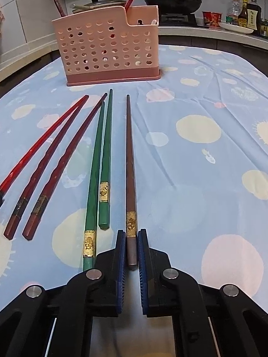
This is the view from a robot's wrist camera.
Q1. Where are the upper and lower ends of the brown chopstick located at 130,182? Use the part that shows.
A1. 128,94 and 133,269

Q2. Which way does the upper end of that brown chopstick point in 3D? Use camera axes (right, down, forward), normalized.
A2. x=-0.03, y=-0.74, z=0.67

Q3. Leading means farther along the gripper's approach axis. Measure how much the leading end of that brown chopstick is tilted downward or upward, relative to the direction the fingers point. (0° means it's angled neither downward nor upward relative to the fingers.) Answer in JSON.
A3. {"direction": "up", "degrees": 36}

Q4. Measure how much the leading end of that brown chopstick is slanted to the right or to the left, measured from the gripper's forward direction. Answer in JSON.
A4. {"direction": "left", "degrees": 2}

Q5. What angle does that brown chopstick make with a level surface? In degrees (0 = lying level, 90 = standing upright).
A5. 1°

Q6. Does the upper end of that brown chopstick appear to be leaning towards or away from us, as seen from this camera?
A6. Away

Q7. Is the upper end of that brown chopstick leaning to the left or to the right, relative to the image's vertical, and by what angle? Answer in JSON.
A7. {"direction": "left", "degrees": 2}

